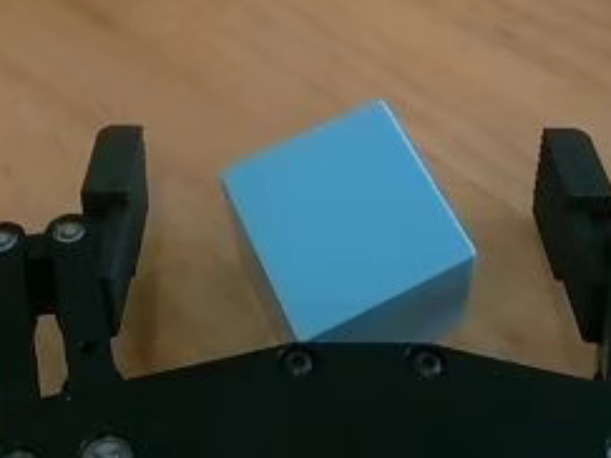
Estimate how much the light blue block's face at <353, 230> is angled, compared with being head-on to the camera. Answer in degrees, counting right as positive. -1
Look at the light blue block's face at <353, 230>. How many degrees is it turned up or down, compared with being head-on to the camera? up by 22 deg
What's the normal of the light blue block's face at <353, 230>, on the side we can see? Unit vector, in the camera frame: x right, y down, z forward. (-0.06, -0.38, -0.92)
